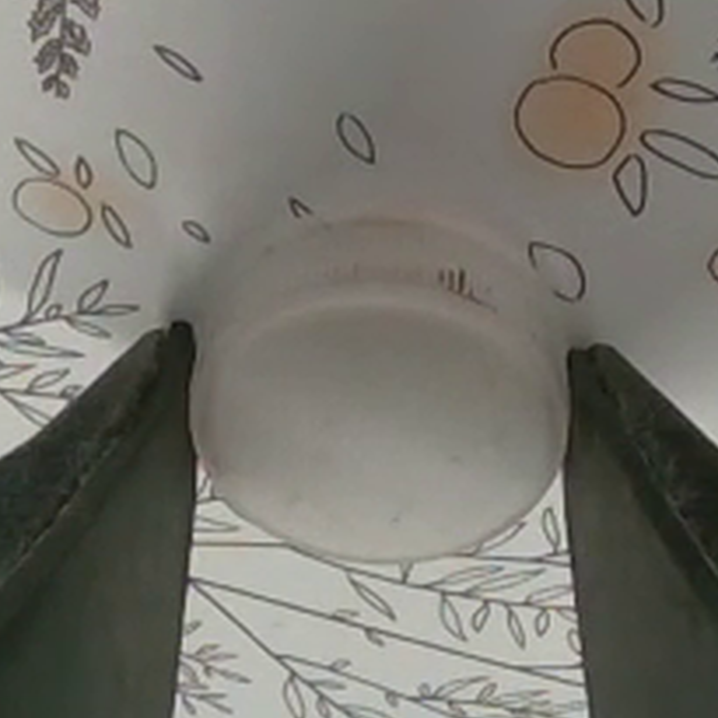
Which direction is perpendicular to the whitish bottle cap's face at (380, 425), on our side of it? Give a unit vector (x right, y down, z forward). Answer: [-0.03, 0.61, -0.79]
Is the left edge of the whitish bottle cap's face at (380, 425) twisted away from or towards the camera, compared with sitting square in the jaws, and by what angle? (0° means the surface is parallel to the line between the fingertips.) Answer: 0 deg.
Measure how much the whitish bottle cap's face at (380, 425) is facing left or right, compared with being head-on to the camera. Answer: Left by 1 deg.
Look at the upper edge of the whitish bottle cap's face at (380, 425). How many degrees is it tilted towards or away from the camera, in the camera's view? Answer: Towards the camera by 40 deg.
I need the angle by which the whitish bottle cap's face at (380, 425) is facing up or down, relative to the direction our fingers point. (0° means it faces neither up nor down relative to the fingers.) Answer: Up by 20 deg.
